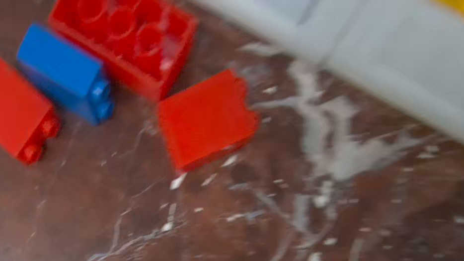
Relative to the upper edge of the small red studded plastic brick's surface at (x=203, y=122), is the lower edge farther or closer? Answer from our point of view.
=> Closer
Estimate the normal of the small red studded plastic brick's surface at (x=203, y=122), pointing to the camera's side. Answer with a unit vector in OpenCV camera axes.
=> [0.17, -0.35, -0.92]
